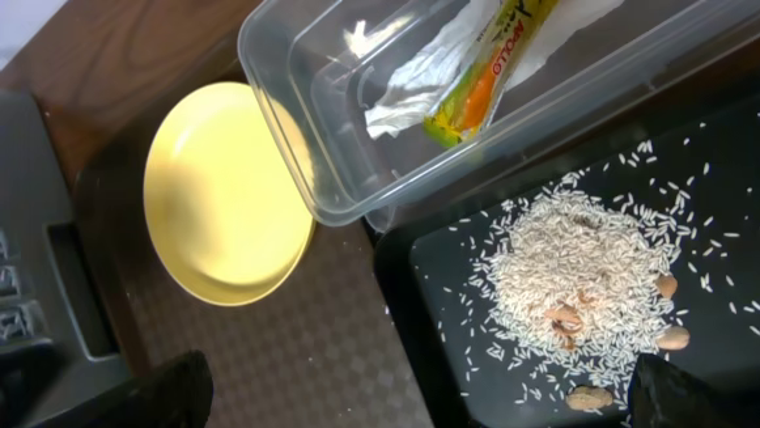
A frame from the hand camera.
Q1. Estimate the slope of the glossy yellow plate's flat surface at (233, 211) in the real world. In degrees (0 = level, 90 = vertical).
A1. 1°.

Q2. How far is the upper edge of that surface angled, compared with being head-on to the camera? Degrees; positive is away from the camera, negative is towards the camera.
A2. -1

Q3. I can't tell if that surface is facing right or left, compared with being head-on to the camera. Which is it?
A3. Left.

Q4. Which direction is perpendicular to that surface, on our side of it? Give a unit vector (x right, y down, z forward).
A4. (-0.42, 0.01, -0.91)

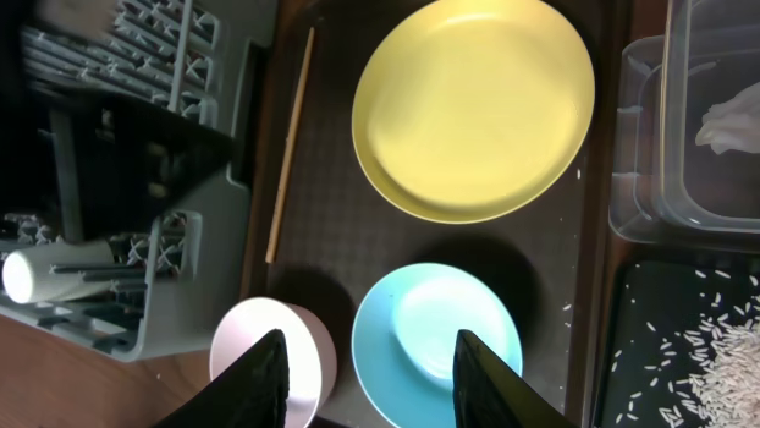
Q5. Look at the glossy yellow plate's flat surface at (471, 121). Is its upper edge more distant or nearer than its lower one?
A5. More distant.

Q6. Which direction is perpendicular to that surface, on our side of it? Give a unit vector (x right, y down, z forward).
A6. (-0.40, -0.10, -0.91)

